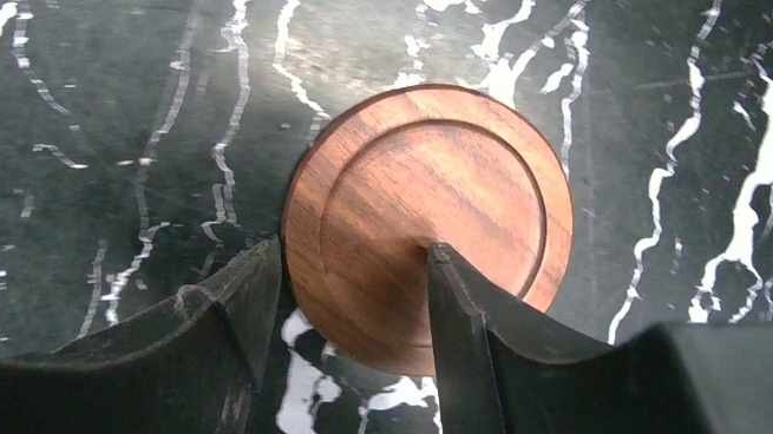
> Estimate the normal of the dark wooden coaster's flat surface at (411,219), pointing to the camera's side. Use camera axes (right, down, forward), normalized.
x=0.17, y=0.17, z=-0.97
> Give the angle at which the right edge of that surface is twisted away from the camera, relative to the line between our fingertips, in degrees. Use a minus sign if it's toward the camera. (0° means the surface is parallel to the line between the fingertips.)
8
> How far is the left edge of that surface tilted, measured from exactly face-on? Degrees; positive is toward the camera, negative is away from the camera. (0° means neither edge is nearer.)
13
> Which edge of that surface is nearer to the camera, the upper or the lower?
Upper.
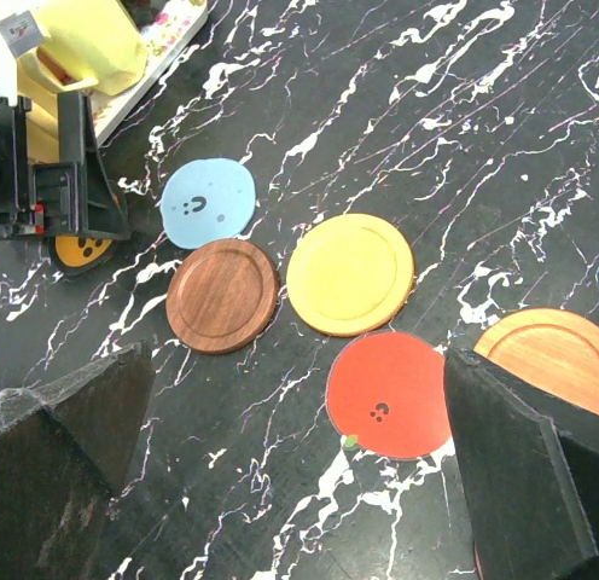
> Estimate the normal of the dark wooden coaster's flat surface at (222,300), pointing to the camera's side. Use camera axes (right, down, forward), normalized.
x=-0.33, y=-0.35, z=-0.88
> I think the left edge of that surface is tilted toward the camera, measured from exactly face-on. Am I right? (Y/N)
N
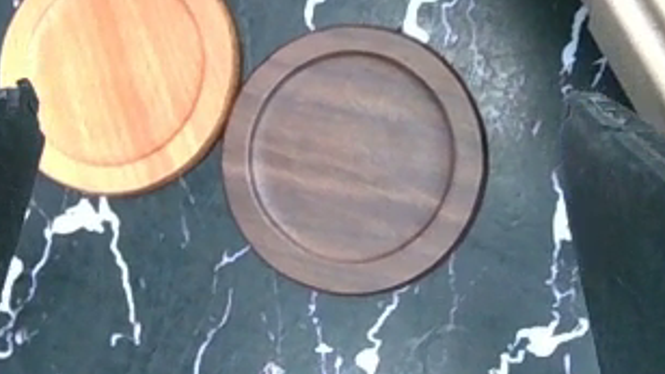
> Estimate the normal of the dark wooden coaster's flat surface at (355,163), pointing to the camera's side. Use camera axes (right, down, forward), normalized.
x=-0.19, y=-0.02, z=-0.98
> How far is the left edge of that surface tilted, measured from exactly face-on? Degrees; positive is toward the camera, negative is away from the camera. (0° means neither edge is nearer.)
-10
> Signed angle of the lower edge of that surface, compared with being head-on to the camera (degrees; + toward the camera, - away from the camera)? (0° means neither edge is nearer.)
2
